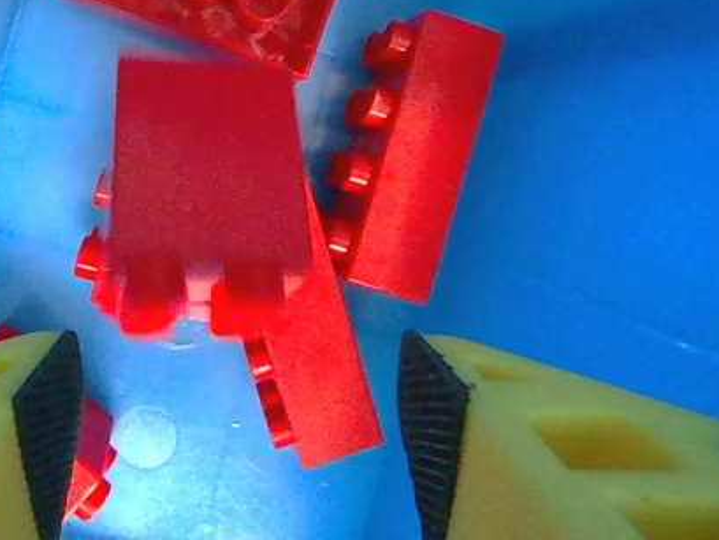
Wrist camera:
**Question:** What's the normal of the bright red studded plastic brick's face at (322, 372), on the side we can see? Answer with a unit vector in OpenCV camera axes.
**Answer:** [0.27, 0.15, -0.95]

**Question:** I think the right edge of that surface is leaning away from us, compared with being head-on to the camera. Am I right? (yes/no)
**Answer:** Yes.

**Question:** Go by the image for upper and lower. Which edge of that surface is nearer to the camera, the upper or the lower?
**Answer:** The upper edge.

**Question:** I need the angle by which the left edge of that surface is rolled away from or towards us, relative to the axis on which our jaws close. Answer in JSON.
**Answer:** {"direction": "towards", "degrees": 6}

